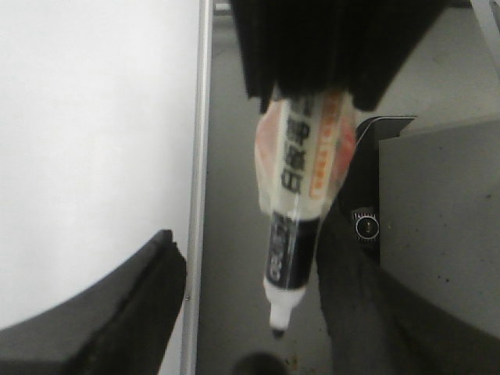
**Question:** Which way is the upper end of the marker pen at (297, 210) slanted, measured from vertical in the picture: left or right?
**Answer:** Right.

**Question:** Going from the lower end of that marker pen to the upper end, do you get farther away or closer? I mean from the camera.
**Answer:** Closer.

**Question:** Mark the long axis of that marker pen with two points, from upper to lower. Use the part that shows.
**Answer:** (315, 90) and (278, 337)

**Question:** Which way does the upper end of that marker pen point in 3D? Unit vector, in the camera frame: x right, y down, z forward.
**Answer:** [0.06, -0.85, -0.53]

